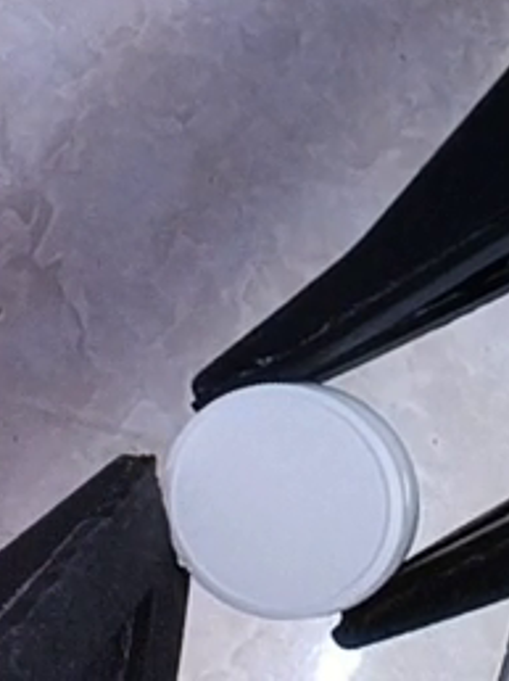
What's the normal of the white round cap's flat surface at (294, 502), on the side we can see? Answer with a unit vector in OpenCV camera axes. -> x=-0.13, y=-0.19, z=-0.97
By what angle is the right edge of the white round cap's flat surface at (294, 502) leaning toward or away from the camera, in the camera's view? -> toward the camera by 6 deg
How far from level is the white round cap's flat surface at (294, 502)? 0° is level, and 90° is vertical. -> 28 deg
